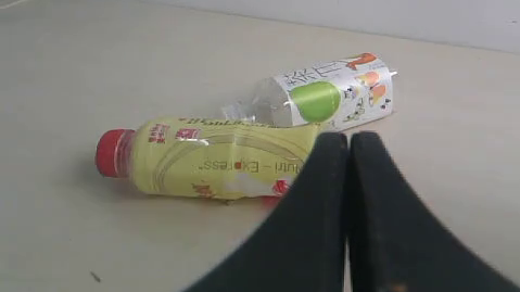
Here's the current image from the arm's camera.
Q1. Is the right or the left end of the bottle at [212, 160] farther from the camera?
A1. left

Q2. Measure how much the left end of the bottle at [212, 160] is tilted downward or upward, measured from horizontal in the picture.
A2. 0°

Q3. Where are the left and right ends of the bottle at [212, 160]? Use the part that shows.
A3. [95, 160] and [318, 160]

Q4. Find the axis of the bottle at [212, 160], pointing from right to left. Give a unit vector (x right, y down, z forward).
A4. x=-0.96, y=-0.02, z=0.29

